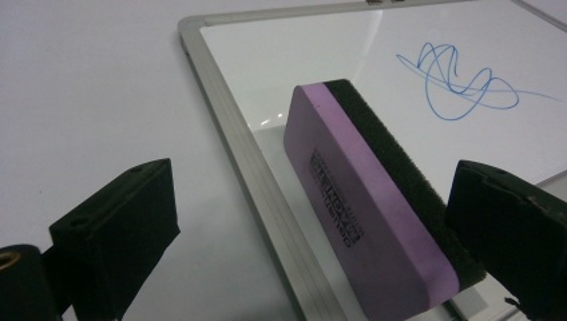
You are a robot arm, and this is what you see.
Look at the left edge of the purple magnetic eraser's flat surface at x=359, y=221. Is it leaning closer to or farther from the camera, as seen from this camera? Farther from the camera
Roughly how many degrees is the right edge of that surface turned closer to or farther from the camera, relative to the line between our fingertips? 66° closer to the camera
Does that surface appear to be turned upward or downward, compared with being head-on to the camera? Downward
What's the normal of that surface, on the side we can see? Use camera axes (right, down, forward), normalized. x=-0.91, y=0.20, z=-0.36
